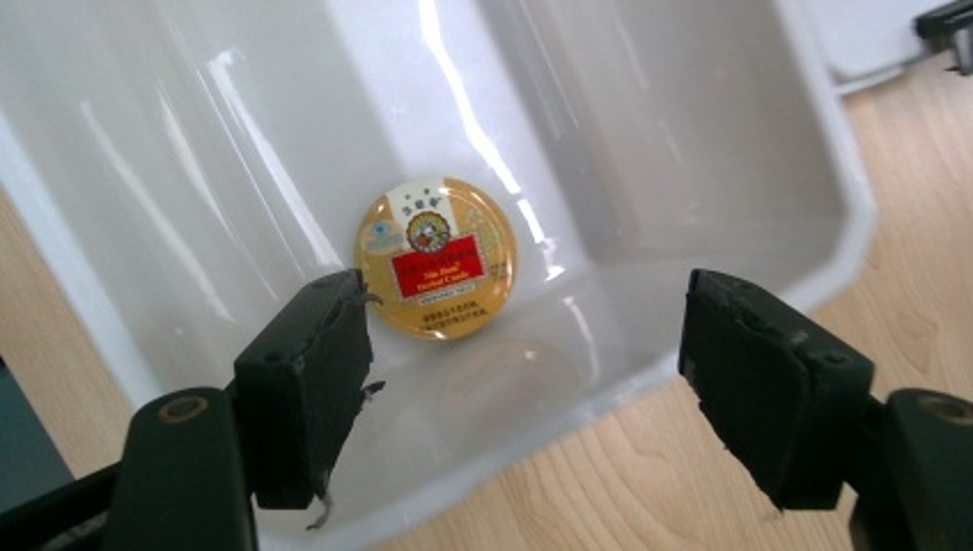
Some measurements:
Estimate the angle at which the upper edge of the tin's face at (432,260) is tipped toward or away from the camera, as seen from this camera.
2 degrees toward
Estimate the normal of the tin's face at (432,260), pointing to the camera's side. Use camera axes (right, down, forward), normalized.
x=0.07, y=0.06, z=-1.00
